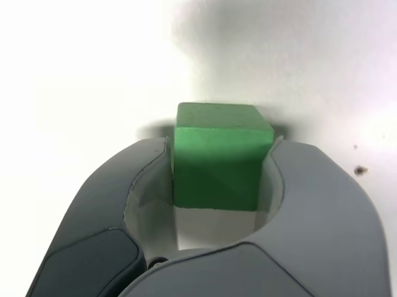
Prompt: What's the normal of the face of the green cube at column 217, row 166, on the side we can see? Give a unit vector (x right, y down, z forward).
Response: (-0.01, 0.28, -0.96)

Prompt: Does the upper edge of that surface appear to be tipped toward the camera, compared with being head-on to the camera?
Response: Yes.

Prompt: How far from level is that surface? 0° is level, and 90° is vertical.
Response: 7 degrees.

